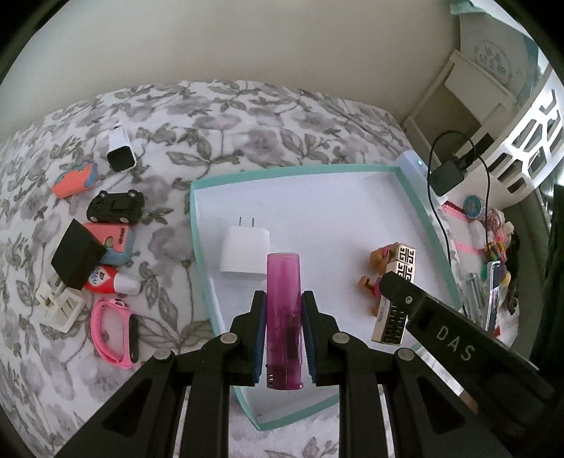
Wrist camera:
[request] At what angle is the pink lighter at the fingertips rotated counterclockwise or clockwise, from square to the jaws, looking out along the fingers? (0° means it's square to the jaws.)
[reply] Counterclockwise by 1°.
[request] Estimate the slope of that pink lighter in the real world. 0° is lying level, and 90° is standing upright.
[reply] 4°.
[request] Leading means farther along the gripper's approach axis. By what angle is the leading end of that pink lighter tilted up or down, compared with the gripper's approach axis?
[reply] Up by 56°.
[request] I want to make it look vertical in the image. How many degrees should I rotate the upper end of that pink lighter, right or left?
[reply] Turn it right by 1°.
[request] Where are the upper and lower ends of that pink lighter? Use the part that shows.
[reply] x=282, y=253 and x=284, y=390
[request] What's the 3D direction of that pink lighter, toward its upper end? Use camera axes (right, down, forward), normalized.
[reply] (-0.01, -0.92, 0.38)
